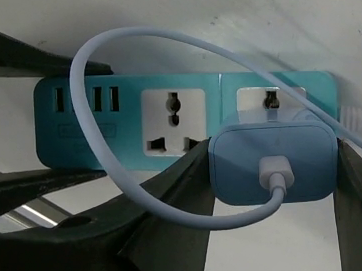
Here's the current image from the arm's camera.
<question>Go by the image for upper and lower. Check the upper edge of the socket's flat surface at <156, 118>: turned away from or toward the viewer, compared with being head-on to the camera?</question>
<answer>Toward.</answer>
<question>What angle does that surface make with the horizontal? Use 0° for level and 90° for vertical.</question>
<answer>16 deg.</answer>
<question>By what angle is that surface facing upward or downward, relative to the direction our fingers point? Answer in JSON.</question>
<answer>{"direction": "up", "degrees": 44}</answer>
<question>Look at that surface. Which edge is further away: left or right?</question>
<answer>The left edge.</answer>
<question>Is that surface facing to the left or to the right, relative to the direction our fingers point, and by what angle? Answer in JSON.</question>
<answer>{"direction": "left", "degrees": 10}</answer>
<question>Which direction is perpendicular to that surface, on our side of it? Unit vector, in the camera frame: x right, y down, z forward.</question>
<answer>(-0.39, 0.18, -0.90)</answer>
